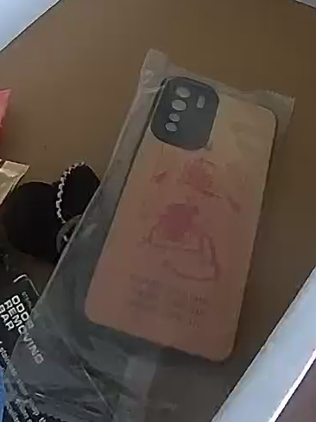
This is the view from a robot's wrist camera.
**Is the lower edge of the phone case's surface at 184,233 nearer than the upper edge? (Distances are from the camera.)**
yes

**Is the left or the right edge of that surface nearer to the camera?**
the left edge

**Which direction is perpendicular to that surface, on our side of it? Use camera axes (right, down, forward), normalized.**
(0.19, -0.47, -0.86)

